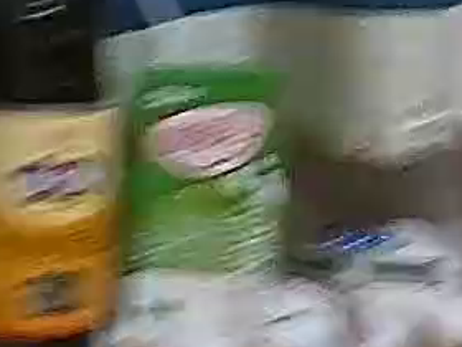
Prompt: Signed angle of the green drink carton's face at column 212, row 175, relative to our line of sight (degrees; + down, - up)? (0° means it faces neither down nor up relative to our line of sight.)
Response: 10

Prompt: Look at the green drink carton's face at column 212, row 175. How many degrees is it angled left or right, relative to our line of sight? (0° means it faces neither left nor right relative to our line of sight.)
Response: 1° left

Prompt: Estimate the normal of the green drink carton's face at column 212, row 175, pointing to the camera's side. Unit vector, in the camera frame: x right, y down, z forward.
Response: x=0.00, y=0.17, z=-0.98

